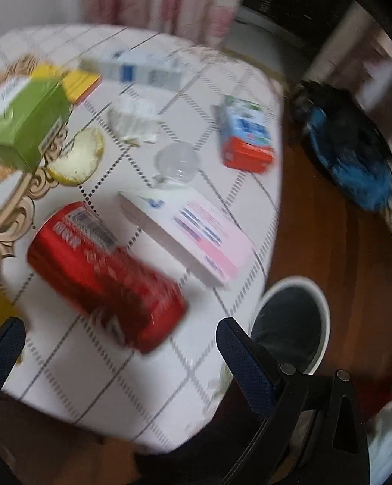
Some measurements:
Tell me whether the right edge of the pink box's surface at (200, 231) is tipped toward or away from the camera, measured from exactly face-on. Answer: away from the camera
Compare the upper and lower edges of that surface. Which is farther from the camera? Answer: the upper edge
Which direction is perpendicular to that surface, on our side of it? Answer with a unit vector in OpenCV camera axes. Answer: [0.33, -0.20, -0.92]
